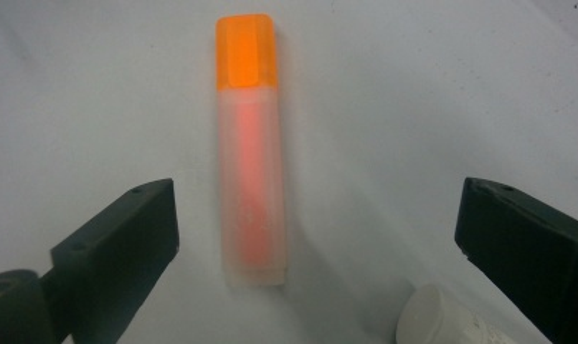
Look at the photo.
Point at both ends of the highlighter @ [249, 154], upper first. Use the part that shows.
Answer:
[242, 15] and [256, 286]
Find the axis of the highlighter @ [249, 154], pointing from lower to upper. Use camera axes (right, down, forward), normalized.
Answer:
(-0.07, -0.99, 0.11)
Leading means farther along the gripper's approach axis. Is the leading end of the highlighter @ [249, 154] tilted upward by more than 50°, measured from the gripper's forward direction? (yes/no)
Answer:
yes
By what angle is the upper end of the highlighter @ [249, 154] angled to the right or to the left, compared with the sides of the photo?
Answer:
left by 3°
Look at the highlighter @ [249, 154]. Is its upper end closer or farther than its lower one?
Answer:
farther
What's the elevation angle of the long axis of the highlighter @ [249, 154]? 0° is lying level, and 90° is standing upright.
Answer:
3°
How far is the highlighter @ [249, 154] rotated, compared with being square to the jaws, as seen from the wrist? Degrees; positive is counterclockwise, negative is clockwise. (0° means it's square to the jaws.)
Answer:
5
